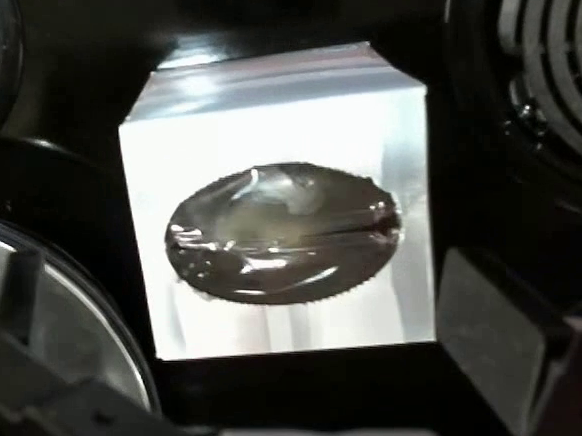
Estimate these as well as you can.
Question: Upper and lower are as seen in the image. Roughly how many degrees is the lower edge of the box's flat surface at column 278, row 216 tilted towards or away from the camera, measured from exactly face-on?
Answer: 22° away.

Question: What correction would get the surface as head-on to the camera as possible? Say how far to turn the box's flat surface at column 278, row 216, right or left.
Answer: Turn it 4° left.

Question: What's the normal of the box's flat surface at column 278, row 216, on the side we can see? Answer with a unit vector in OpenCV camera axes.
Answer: x=0.08, y=0.37, z=-0.93

